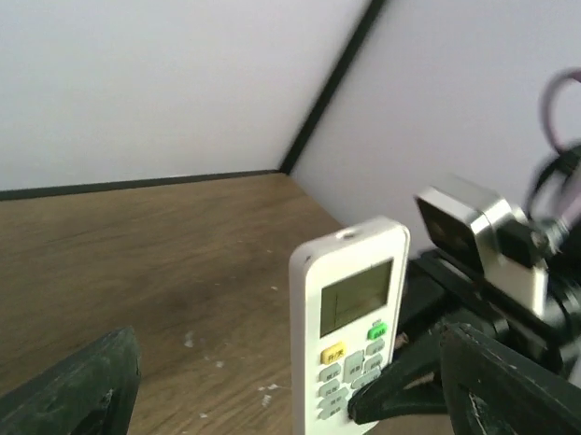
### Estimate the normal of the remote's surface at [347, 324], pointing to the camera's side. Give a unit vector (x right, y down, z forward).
[0.52, 0.37, -0.77]

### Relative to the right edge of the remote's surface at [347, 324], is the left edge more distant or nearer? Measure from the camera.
Nearer.

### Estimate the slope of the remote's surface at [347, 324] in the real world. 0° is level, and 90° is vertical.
71 degrees.

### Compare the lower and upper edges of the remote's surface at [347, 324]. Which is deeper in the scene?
The lower edge.

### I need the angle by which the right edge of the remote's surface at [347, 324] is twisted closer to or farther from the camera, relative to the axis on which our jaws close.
Farther from the camera by 31 degrees.

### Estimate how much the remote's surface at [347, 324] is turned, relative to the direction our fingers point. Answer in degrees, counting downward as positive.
1

